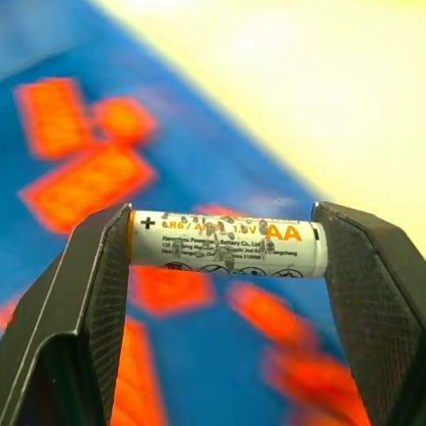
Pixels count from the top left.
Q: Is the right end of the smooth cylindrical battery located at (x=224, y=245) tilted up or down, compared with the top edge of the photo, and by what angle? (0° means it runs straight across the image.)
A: 4° down.
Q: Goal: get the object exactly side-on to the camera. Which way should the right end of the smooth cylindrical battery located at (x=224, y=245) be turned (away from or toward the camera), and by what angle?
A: Turn it 8° toward the camera.
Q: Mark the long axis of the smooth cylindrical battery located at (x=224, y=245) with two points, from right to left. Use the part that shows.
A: (x=327, y=253) and (x=129, y=238)
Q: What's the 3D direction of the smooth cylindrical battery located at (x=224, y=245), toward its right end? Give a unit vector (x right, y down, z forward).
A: [0.99, 0.07, 0.11]
